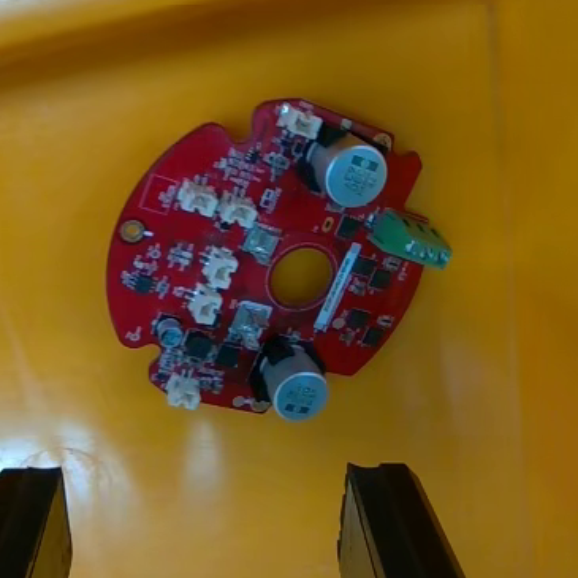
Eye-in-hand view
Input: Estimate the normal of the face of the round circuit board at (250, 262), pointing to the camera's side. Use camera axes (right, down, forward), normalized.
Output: (0.32, 0.46, -0.83)
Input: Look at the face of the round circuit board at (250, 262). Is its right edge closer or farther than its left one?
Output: farther
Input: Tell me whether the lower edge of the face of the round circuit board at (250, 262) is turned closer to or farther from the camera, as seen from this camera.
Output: farther from the camera
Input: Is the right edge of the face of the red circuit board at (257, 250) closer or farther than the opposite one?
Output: farther
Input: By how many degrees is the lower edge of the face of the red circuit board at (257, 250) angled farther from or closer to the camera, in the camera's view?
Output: 26° farther from the camera
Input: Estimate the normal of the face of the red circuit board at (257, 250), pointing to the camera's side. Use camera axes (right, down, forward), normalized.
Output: (0.32, 0.47, -0.82)
